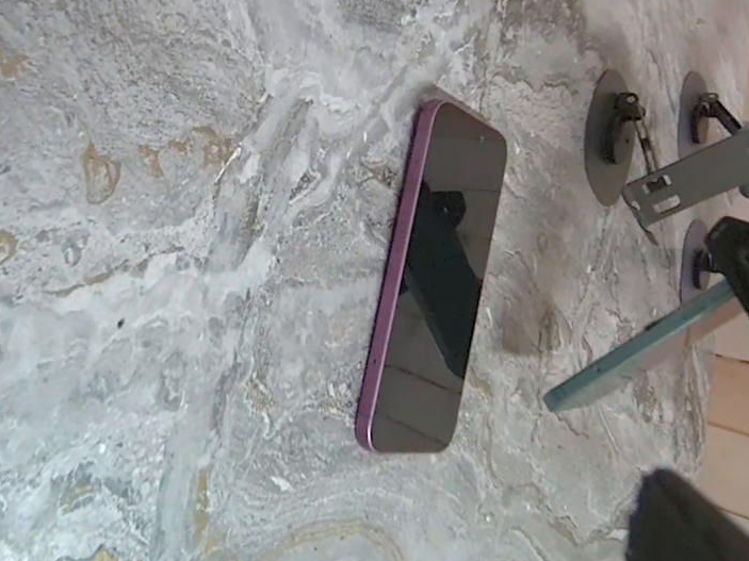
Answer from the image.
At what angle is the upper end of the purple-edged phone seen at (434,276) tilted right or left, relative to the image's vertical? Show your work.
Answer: Ends: upper (467,106); lower (399,459)
Result: 11° right
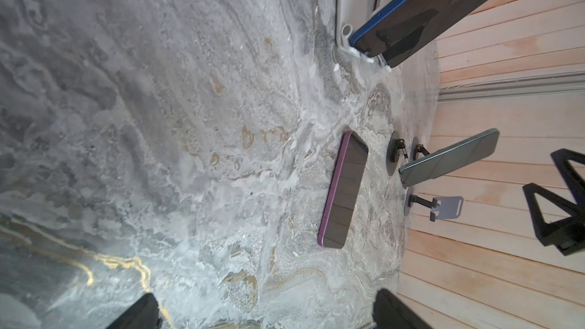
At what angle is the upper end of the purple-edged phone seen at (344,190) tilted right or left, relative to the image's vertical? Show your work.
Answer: Ends: upper (359,131); lower (330,249)
Result: 14° right
